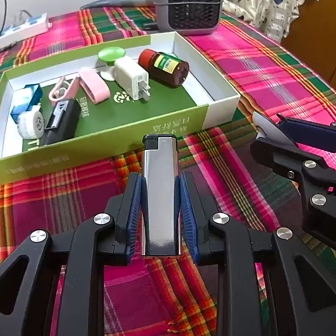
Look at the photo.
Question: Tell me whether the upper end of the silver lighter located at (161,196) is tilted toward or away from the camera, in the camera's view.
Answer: Away.

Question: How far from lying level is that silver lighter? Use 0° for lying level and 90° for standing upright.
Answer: 7 degrees.

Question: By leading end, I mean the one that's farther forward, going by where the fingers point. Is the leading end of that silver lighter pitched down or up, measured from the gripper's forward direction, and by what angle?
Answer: 39 degrees up.

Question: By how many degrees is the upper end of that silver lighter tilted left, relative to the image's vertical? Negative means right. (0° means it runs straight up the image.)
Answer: 1

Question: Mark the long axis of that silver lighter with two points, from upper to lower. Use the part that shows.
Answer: (159,134) and (162,257)

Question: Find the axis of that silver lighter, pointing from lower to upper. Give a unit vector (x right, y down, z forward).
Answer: [-0.04, -0.92, 0.39]

